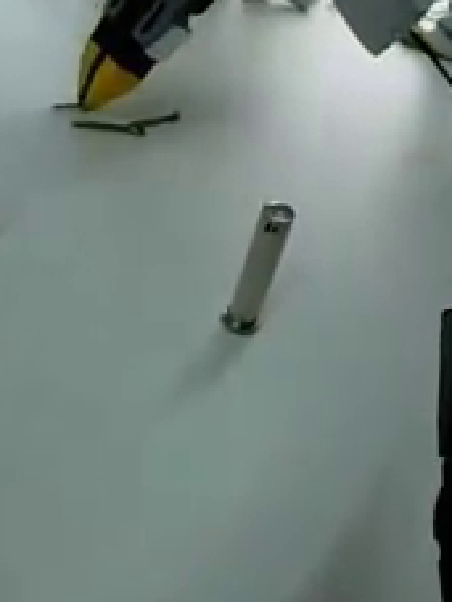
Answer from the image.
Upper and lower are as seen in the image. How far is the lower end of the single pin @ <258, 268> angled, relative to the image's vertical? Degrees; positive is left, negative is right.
20

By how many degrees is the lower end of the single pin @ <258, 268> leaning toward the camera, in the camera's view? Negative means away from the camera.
-37

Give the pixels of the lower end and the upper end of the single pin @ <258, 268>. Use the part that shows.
<234, 334> and <281, 202>

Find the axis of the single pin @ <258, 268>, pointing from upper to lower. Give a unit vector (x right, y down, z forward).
[-0.23, 0.72, 0.65]

